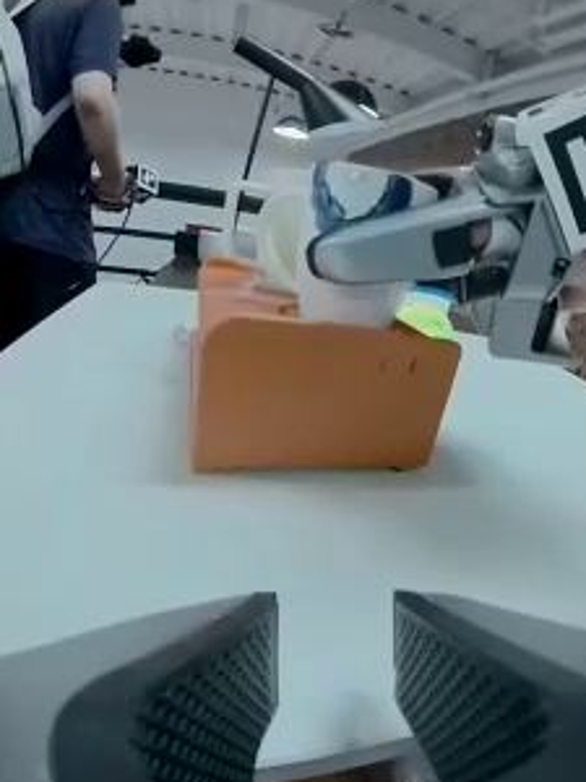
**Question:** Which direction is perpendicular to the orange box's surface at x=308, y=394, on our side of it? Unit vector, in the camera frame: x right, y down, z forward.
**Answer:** [0.18, 0.46, -0.87]

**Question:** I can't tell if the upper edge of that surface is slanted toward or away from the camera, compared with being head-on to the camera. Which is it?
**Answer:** toward

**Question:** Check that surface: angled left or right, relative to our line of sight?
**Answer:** right

